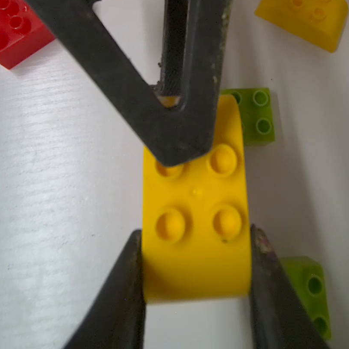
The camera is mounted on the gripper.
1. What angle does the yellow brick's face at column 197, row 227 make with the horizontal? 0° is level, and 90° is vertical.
5°.
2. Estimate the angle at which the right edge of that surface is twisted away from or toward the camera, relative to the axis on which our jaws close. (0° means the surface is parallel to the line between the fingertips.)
Away by 2°.
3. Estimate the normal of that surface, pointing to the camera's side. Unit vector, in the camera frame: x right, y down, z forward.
(-0.05, 0.04, -1.00)
